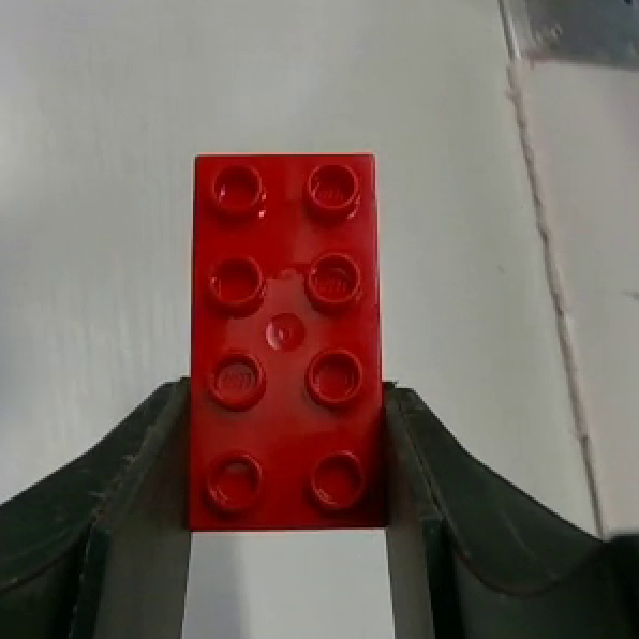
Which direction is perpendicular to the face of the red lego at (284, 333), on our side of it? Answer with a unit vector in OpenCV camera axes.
[0.02, -0.20, -0.98]
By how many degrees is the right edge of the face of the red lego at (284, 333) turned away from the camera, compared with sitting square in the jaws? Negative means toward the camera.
2
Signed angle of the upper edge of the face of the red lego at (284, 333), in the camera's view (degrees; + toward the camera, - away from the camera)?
-11
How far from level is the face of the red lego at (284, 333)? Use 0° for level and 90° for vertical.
20 degrees
